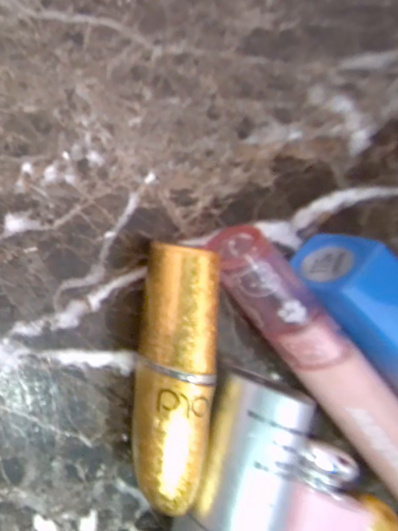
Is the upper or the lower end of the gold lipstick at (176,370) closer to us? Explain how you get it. Ends: upper (185,246); lower (165,513)
Axis, lower to upper (right, down, forward): x=0.12, y=-0.99, z=-0.09
Result: upper
